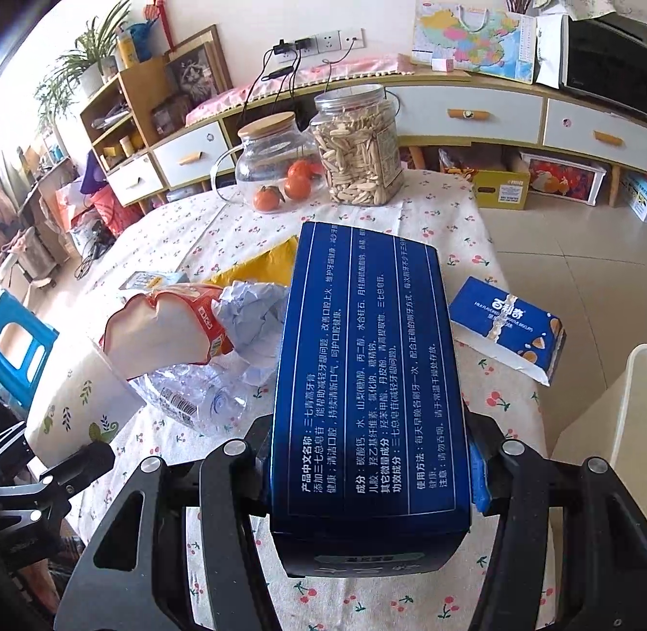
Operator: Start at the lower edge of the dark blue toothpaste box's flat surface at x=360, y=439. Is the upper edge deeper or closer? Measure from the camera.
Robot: deeper
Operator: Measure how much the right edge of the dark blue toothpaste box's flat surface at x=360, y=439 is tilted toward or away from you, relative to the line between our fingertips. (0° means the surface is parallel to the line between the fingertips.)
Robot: away by 7°
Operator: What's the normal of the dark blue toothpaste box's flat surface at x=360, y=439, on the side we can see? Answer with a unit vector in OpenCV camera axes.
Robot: (-0.01, -0.56, -0.83)
